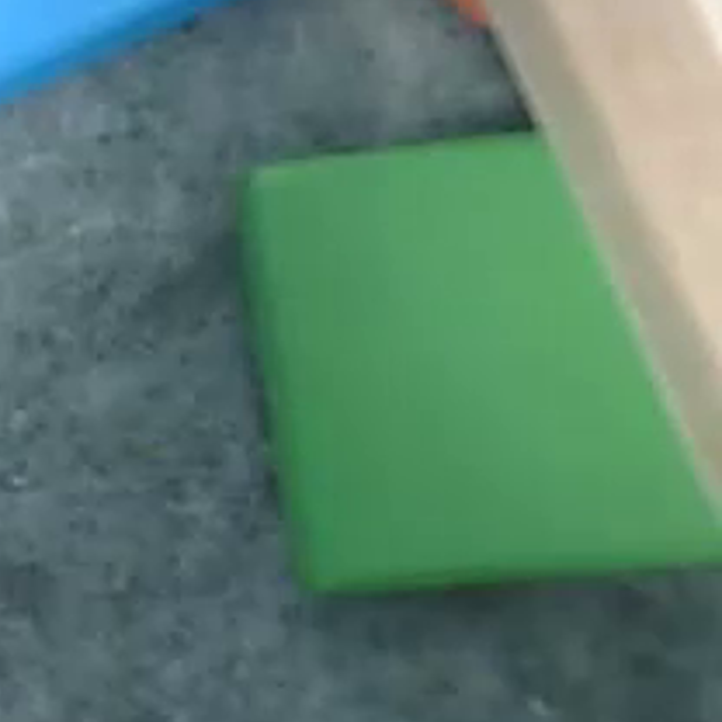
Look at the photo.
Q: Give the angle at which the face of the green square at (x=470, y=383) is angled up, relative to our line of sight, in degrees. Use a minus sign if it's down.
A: 2
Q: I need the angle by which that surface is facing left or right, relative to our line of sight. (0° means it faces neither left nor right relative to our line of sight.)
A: right by 12°
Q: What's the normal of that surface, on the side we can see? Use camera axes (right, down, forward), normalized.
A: [0.16, -0.04, -0.99]
